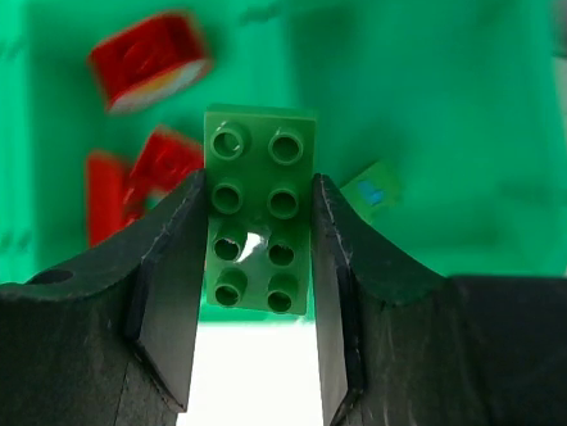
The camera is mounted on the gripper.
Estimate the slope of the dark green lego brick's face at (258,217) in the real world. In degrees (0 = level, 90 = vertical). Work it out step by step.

Normal (right, down, forward): [-0.10, 0.34, -0.94]
Up: [-0.14, 0.08, -0.99]
Result: 15 degrees.

